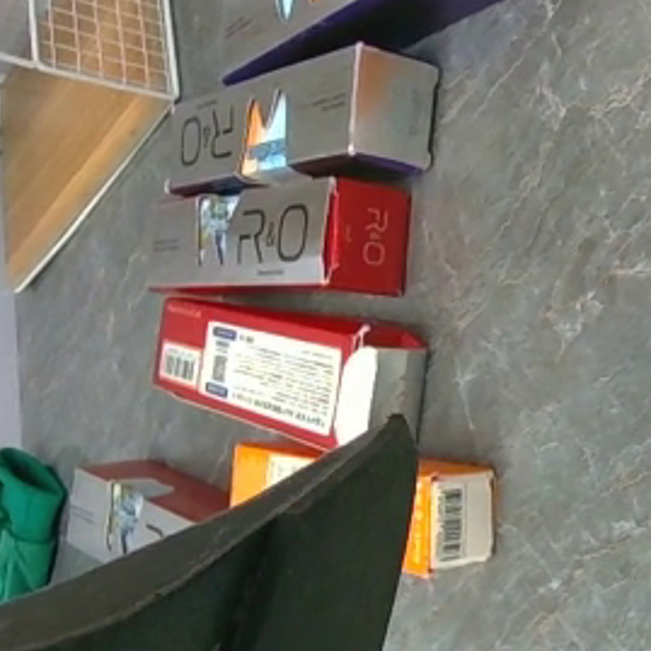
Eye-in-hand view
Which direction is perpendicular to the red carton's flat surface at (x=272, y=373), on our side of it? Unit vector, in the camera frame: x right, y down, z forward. [-0.85, -0.07, -0.52]
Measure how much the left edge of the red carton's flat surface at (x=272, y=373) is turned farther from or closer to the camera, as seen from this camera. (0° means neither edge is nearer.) Farther by 61°
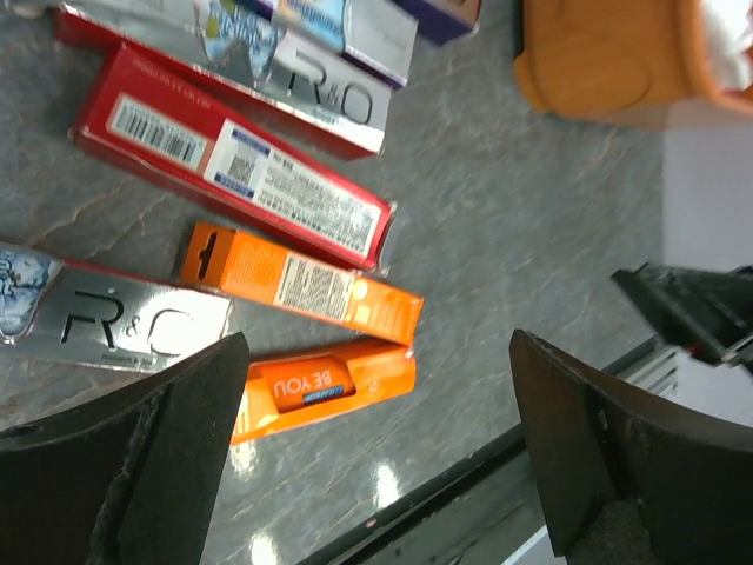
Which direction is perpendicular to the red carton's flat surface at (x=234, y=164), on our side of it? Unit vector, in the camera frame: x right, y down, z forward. [0.62, 0.07, -0.78]
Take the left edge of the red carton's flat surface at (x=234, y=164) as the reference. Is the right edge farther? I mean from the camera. Yes
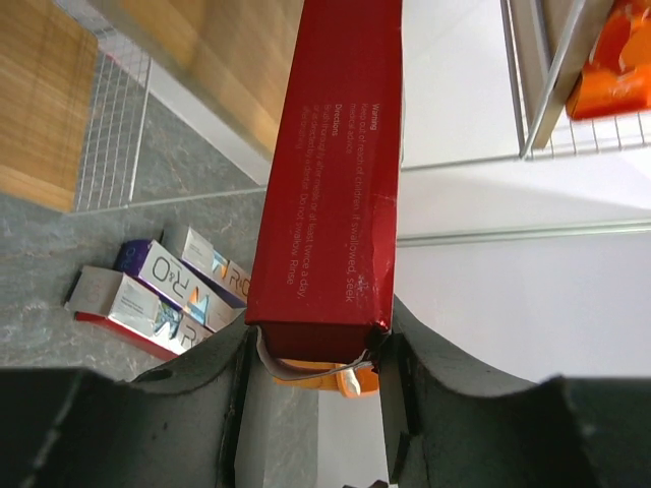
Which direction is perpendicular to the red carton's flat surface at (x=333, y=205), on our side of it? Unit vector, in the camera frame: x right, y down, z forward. [-0.05, -0.41, -0.91]
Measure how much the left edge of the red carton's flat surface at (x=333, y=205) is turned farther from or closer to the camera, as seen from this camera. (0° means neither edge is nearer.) Farther by 2°
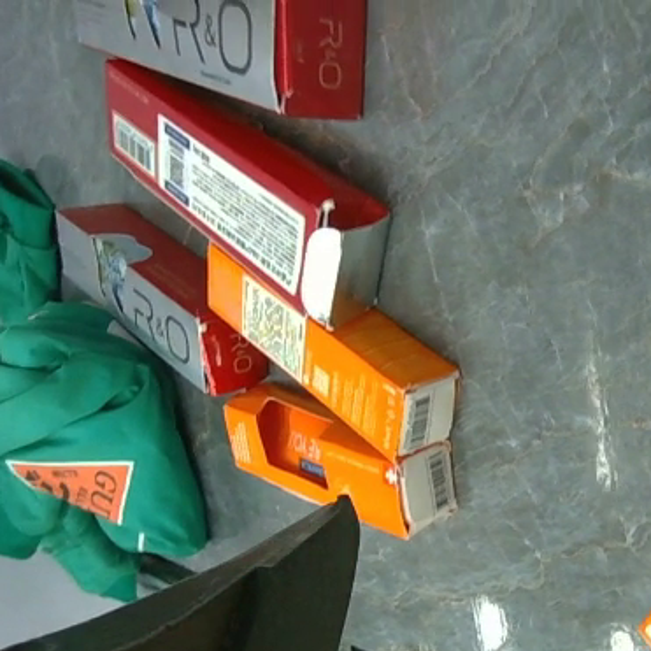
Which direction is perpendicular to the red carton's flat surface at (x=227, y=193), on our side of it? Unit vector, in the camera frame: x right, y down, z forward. [-0.81, 0.18, -0.55]
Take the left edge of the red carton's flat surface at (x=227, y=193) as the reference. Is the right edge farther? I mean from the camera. No
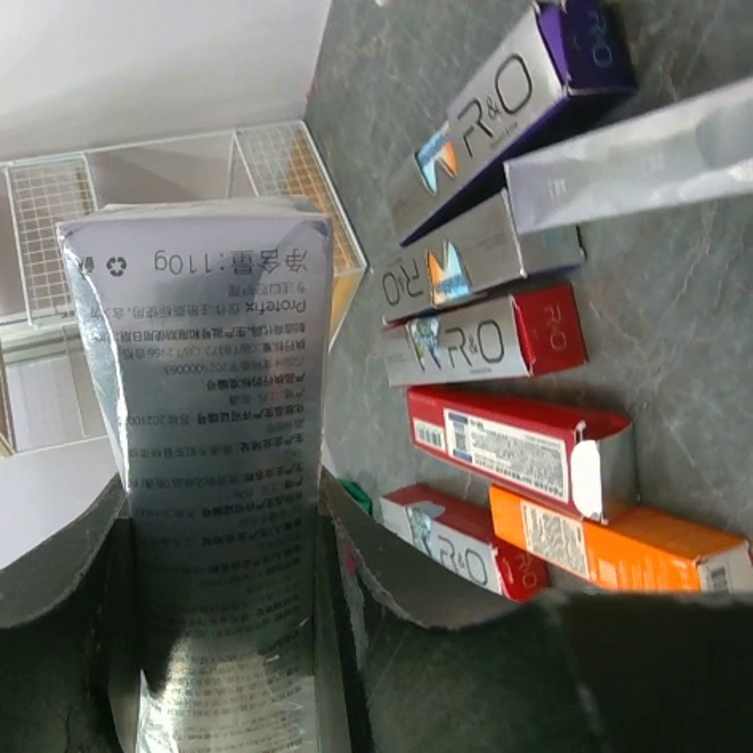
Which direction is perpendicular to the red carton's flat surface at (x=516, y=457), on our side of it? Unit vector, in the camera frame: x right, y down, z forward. [-0.89, 0.19, -0.42]
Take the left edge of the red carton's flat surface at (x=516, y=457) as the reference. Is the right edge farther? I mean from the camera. No
